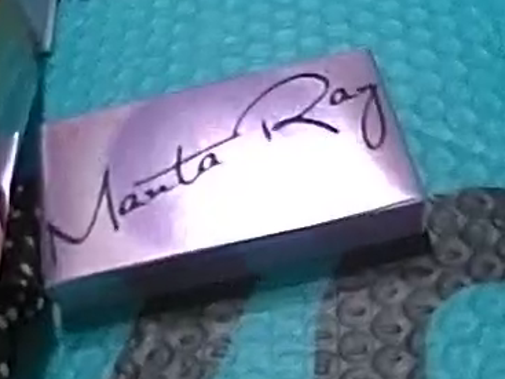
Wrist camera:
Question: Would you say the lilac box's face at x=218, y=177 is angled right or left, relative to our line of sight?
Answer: Left.

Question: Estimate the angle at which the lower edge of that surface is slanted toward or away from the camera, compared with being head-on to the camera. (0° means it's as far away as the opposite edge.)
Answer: Toward the camera by 36°.

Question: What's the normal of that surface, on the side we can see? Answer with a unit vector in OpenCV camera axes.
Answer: x=-0.17, y=-0.56, z=-0.81

